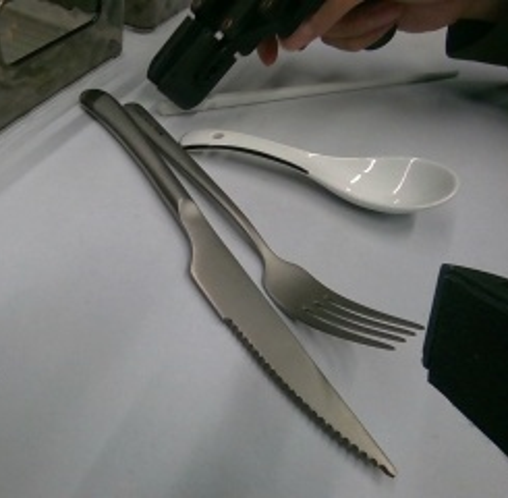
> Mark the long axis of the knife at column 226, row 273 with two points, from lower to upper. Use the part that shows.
column 373, row 489 and column 95, row 83
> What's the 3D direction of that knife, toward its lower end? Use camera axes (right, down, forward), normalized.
[0.53, 0.72, -0.45]
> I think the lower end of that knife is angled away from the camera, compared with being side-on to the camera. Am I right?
no
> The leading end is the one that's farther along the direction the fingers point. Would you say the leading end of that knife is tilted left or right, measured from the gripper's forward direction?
left
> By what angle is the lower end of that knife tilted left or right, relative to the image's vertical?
34 deg right
